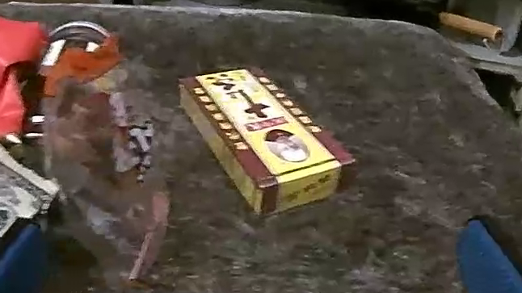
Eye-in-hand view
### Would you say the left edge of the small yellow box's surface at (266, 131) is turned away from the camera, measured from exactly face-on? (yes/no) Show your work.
Normal (right, down, forward): [0.07, -0.81, -0.59]
Result: No.

